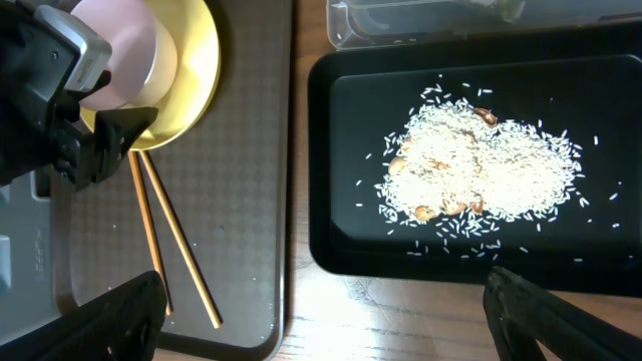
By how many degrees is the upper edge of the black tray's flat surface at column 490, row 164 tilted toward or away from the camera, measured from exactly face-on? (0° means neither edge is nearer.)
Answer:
toward by 1°
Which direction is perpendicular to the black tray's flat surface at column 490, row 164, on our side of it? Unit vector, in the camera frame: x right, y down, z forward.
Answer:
x=-0.25, y=0.05, z=-0.97
